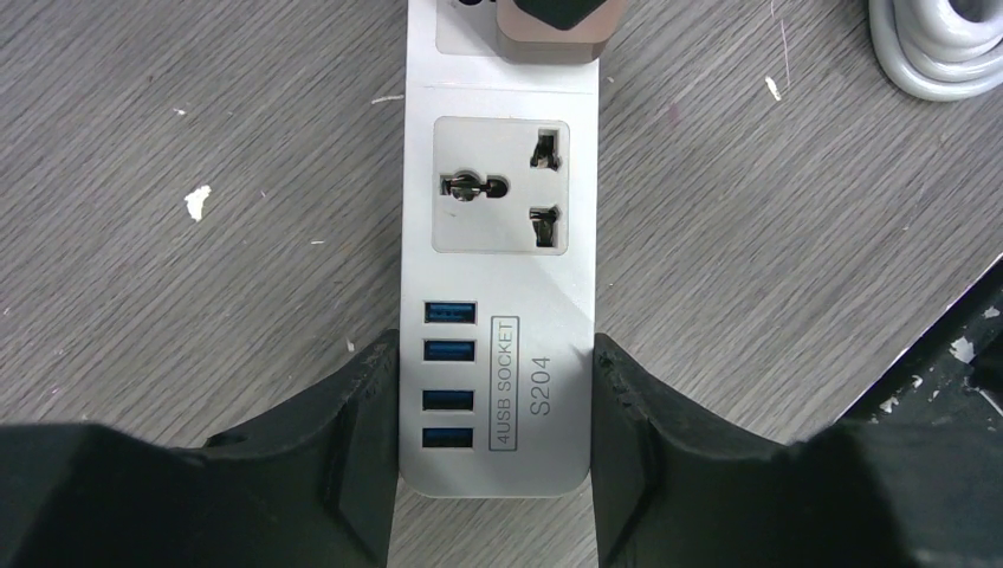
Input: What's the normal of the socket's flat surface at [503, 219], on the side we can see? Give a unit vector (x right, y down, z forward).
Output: [0.05, 0.01, -1.00]
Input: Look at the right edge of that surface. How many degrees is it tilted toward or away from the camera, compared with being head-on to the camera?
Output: 3 degrees away
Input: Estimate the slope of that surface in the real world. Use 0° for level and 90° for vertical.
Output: 1 degree
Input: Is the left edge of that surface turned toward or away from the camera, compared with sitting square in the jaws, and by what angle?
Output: 3 degrees toward
